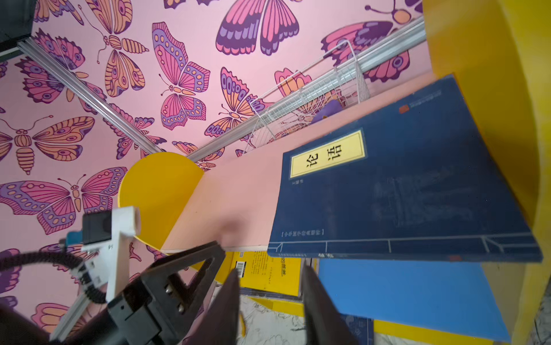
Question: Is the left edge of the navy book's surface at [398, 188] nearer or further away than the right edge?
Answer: Further away

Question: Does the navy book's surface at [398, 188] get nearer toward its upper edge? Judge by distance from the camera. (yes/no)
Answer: No

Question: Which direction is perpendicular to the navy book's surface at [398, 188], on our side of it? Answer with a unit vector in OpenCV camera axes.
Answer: (-0.67, -0.50, -0.54)

